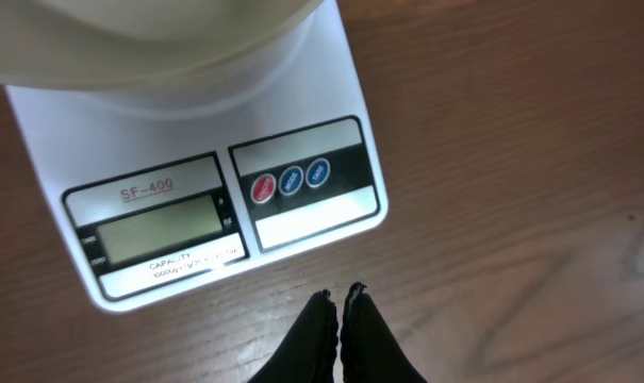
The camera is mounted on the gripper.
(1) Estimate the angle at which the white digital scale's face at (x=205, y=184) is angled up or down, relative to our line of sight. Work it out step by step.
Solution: Normal (right, down, forward): x=0.22, y=0.11, z=-0.97
Result: down by 5°
